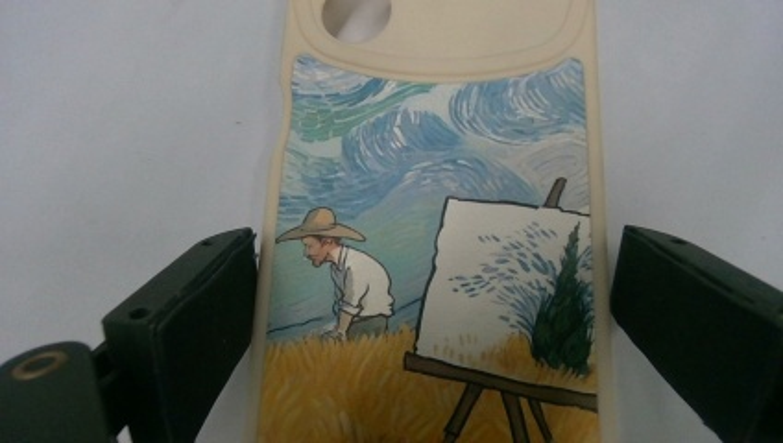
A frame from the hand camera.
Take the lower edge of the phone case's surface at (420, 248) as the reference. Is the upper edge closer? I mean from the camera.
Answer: No.
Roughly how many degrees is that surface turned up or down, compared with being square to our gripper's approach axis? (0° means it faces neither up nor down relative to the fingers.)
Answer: 31 deg up.
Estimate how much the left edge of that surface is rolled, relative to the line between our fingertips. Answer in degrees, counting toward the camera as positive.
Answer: -4
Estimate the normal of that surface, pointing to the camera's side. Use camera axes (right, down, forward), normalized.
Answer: (-0.06, -0.24, -0.97)
